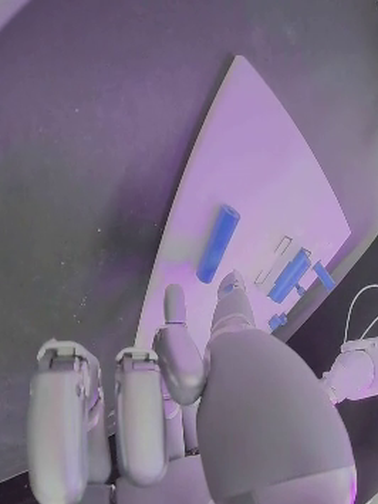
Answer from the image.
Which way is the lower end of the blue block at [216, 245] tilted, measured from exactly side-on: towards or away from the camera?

Away.

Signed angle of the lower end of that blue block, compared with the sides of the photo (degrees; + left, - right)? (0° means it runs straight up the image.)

23

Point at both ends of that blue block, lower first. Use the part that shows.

[202, 281] and [232, 208]

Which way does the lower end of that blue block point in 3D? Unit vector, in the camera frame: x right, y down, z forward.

[-0.32, 0.80, 0.50]

